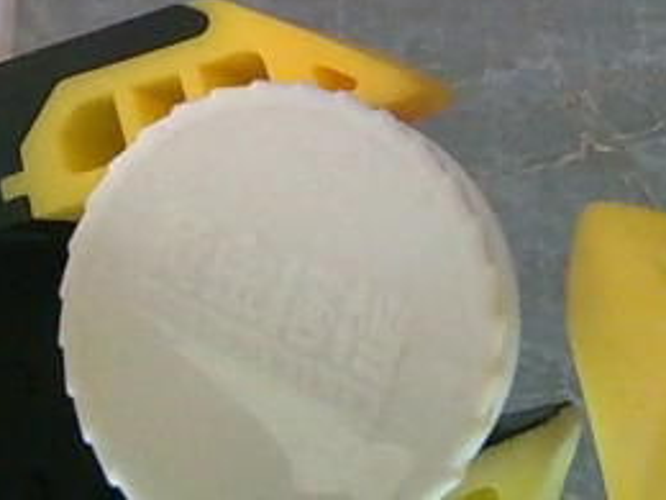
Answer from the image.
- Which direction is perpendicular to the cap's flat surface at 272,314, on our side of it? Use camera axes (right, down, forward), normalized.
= x=-0.14, y=0.04, z=-0.99
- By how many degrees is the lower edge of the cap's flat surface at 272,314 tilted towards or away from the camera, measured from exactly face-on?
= away from the camera by 5°
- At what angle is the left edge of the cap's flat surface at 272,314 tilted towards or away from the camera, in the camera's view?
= away from the camera by 11°
